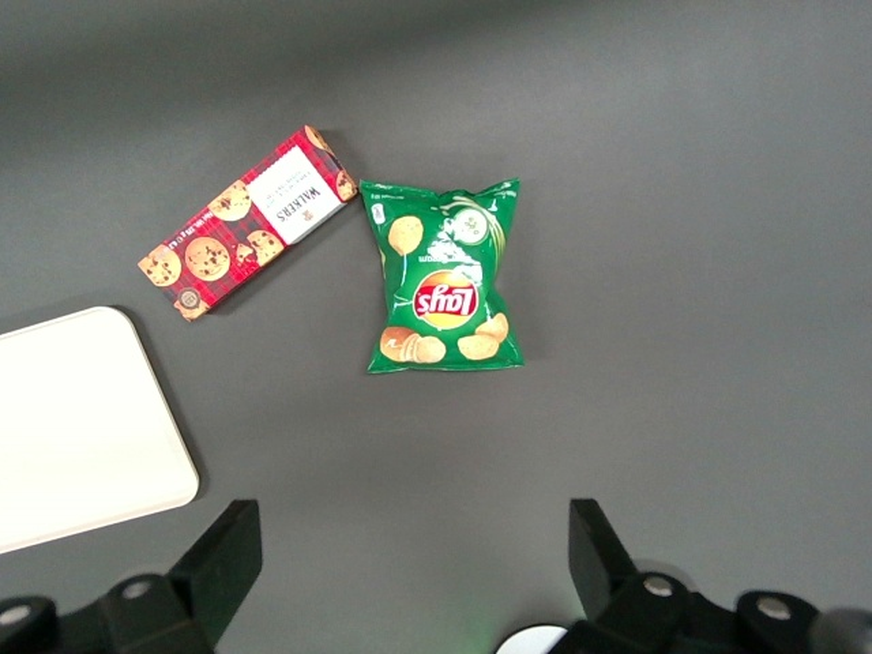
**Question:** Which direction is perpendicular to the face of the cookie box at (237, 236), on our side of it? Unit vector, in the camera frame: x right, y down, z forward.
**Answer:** x=0.03, y=0.29, z=-0.96

